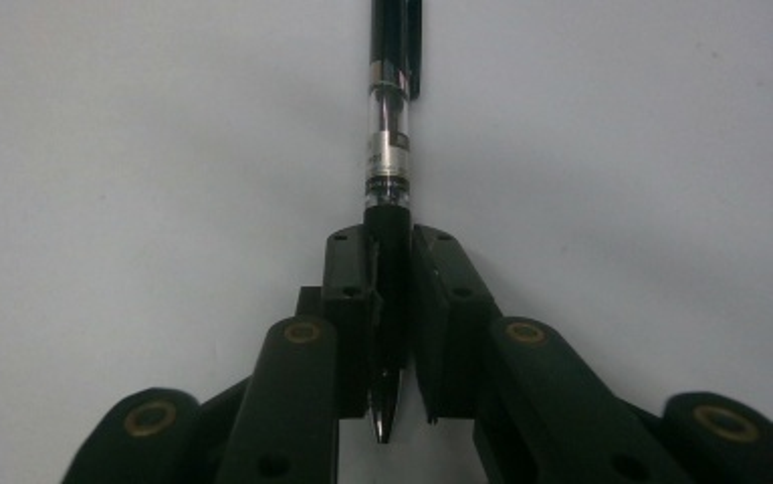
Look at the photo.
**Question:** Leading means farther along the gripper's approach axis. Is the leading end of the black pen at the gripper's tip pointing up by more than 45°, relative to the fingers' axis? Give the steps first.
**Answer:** Ends: upper (393, 0); lower (386, 442)
Axis, lower to upper (right, down, forward): x=0.02, y=-0.99, z=0.17
Fingers: x=-0.10, y=-0.31, z=0.95
Result: yes

